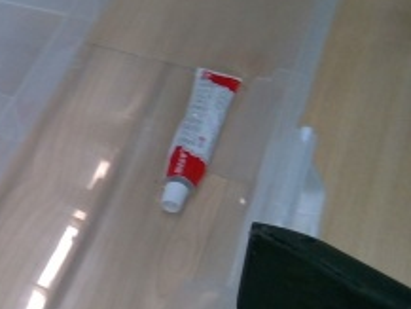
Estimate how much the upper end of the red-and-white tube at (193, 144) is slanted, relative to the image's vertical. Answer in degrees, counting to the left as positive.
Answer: -19
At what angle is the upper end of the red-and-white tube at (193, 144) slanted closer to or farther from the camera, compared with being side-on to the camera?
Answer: Farther by 42°.
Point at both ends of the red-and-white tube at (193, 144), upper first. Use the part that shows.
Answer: (219, 71) and (170, 211)
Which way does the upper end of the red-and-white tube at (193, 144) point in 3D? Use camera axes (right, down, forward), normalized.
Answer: x=0.20, y=-0.74, z=0.64
